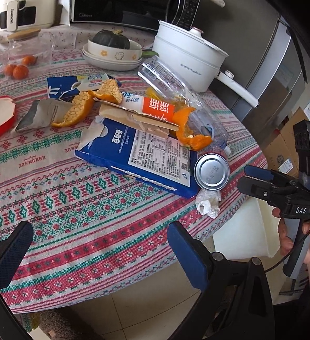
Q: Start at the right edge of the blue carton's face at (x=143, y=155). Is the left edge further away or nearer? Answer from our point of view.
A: Nearer.
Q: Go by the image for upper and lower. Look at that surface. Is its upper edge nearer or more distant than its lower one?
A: More distant.
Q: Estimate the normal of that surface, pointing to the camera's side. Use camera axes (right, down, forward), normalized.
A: (0.40, -0.49, -0.77)
